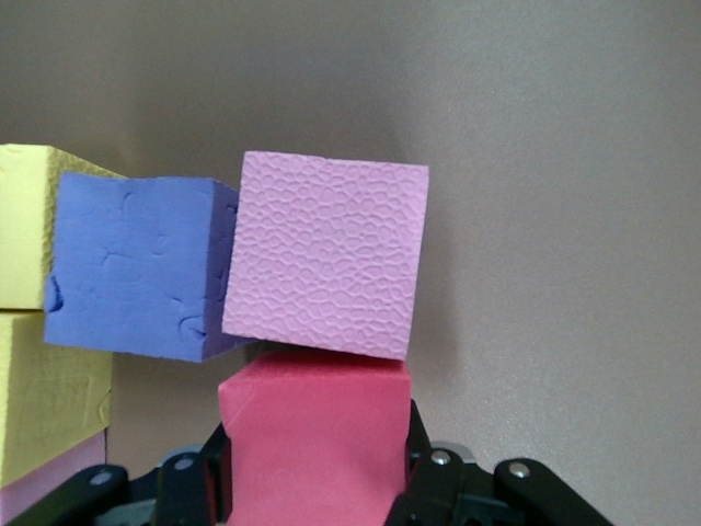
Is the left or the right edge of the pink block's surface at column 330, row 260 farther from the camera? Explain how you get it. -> Normal (right, down, forward): [-0.14, -0.04, -0.99]
Result: left
